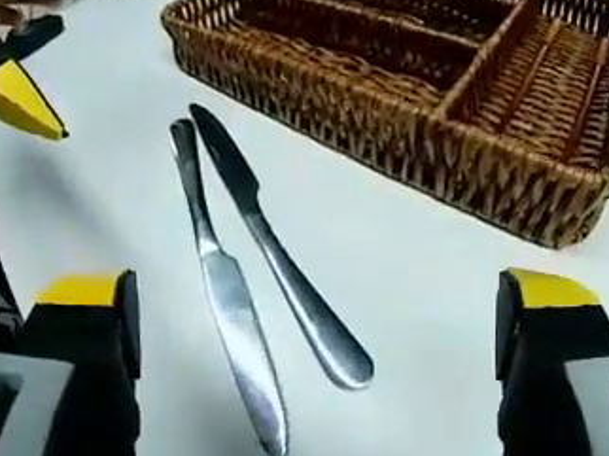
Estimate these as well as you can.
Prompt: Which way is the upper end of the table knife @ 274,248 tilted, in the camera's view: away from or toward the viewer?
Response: Away

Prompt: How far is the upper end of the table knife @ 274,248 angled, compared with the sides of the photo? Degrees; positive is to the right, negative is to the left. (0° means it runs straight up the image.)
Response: -29

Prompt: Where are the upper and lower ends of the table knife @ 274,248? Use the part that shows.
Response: 198,100 and 359,389

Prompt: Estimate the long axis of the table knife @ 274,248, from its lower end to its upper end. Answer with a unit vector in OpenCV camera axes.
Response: (-0.45, -0.70, 0.55)

